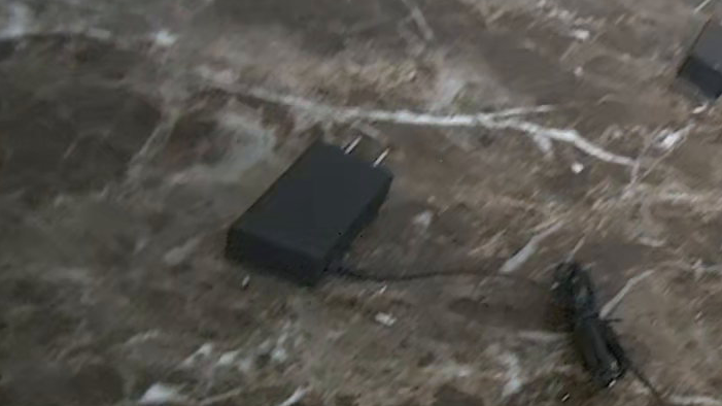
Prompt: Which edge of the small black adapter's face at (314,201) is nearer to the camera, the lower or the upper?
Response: Lower.

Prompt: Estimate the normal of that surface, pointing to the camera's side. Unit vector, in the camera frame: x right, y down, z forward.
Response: (0.14, -0.53, -0.84)

